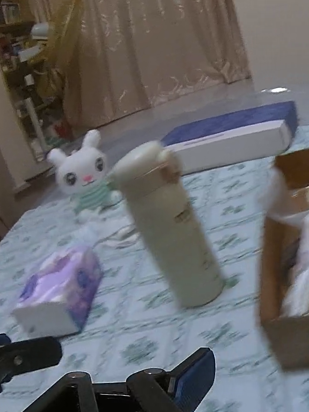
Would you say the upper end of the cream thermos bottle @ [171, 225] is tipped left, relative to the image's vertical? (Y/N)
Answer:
Y
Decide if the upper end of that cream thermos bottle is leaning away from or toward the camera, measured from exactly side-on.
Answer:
Toward
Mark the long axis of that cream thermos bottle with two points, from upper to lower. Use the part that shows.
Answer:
[139, 146] and [207, 302]
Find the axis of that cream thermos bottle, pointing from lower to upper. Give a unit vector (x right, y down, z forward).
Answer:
[-0.40, -0.86, -0.31]
